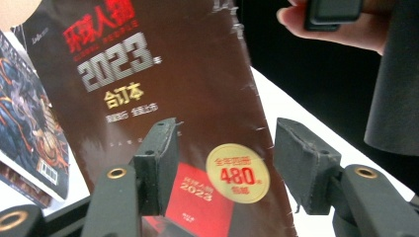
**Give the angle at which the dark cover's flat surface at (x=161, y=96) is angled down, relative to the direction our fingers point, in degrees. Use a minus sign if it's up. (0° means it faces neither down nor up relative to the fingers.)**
2

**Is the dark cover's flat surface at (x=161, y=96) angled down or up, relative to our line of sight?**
Down

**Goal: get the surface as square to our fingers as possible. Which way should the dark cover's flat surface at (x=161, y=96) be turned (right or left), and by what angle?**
Turn it right by 23 degrees

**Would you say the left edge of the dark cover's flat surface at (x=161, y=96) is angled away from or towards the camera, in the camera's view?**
Away from the camera

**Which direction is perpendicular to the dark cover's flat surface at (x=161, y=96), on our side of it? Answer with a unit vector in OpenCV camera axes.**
(-0.39, 0.31, -0.87)

